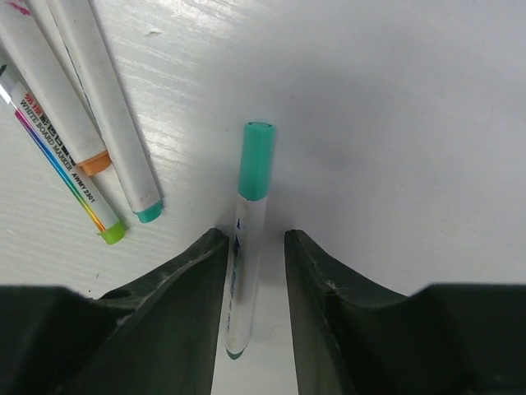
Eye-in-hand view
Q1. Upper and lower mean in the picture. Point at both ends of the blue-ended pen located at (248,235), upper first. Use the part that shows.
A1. (260,122) and (235,359)

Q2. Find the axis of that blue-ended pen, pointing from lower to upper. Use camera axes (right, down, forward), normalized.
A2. (0.11, -0.91, -0.39)

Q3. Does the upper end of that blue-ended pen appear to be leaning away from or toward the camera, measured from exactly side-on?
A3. Toward

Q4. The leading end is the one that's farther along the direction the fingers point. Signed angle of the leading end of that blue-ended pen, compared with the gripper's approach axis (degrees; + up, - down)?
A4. 63

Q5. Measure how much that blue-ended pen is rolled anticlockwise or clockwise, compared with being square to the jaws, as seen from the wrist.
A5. 6 deg clockwise

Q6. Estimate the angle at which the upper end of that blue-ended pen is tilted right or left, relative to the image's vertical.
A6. 6 deg right

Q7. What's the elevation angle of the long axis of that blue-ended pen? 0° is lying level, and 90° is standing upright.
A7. 0 deg

